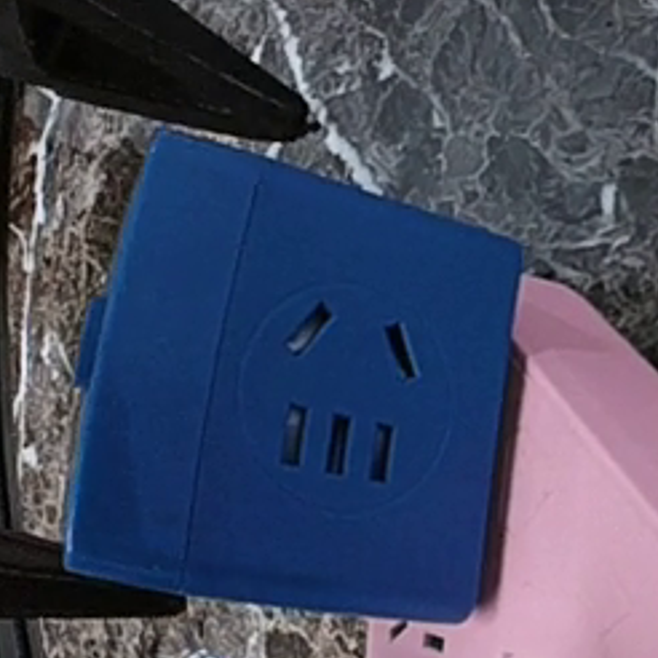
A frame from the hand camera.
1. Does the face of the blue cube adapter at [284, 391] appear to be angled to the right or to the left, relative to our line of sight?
To the right
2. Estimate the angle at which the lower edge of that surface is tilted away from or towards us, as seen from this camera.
3° towards us
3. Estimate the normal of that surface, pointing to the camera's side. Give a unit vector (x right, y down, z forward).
(0.25, -0.11, -0.96)
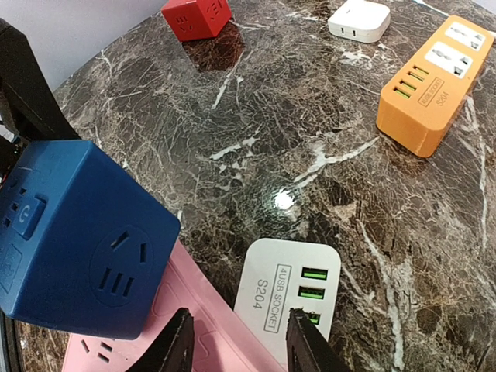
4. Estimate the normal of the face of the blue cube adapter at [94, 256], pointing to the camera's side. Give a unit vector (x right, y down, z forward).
(0.92, 0.13, -0.36)
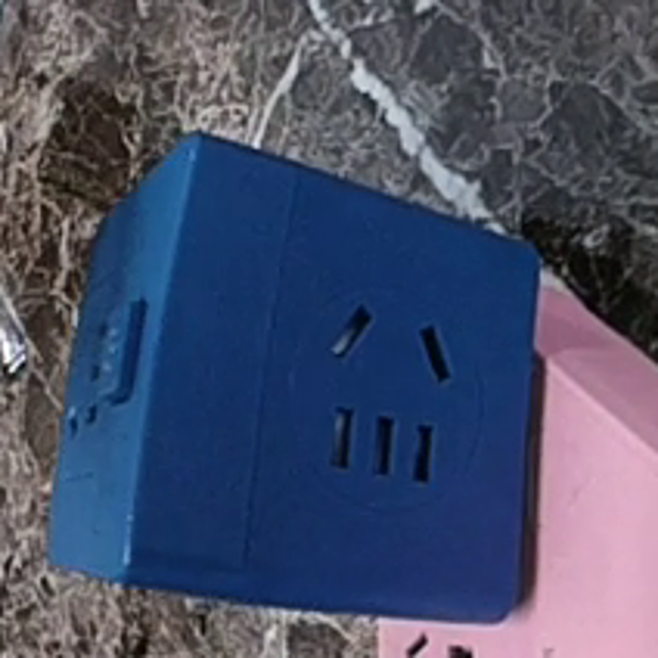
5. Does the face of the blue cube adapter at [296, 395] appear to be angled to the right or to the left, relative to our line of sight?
To the right
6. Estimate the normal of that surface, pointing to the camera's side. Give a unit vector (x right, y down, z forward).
(0.42, -0.14, -0.90)
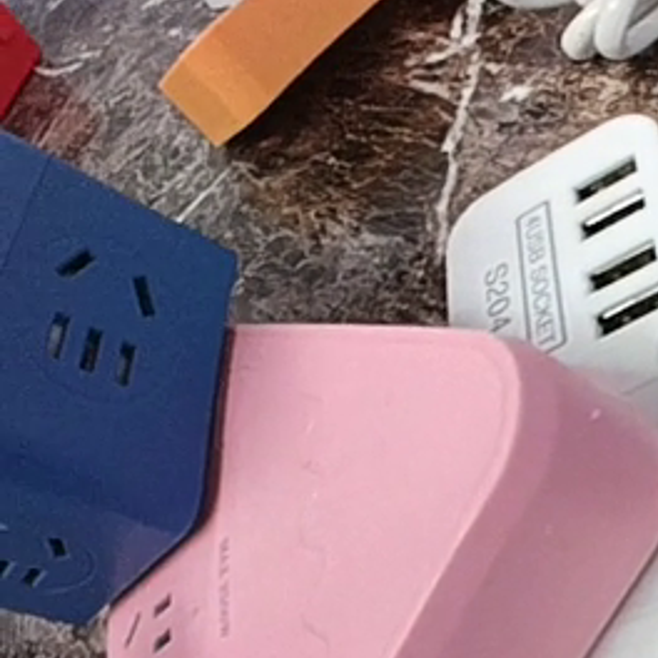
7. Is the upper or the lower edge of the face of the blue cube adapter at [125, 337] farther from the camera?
The upper edge
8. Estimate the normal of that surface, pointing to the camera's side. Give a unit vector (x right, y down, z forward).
(0.58, -0.49, -0.65)
